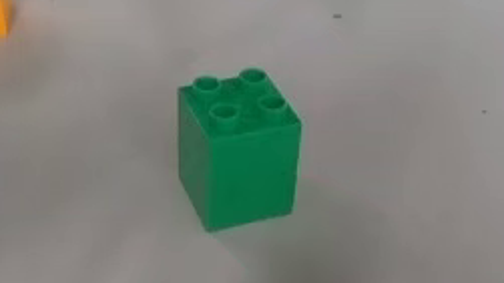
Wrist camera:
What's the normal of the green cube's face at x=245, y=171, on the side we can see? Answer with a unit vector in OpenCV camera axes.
(0.34, 0.55, -0.76)

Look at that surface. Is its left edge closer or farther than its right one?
Closer

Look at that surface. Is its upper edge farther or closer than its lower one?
Closer

